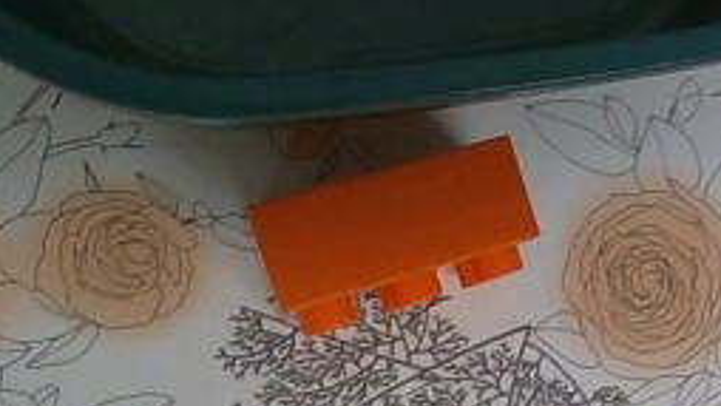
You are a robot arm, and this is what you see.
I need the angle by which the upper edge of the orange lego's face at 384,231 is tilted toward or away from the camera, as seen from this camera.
6° away from the camera
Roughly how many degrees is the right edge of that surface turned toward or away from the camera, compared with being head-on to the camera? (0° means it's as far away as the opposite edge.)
5° away from the camera
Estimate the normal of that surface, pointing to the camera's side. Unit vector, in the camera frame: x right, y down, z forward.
x=0.08, y=-0.13, z=-0.99
